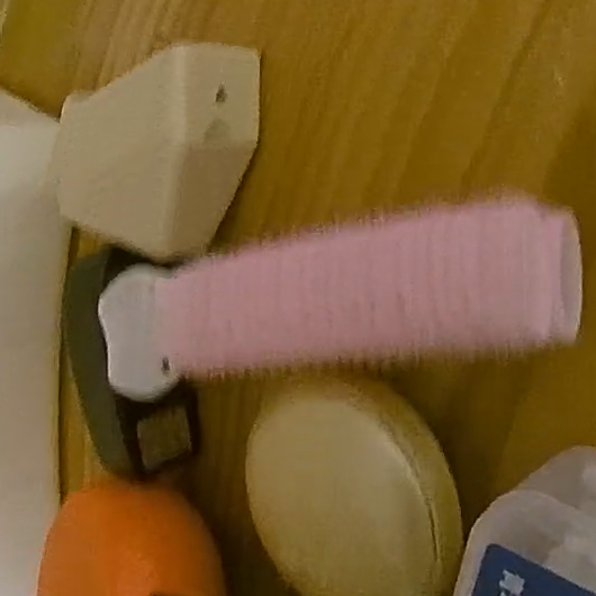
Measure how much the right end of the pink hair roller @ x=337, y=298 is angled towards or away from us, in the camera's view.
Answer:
Towards by 45 degrees.
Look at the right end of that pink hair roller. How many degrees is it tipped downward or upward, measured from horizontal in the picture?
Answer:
Up by 8 degrees.
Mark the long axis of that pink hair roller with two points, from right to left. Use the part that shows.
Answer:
x=582, y=275 and x=97, y=342
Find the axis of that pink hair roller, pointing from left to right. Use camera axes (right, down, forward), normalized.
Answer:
[0.74, -0.09, -0.67]
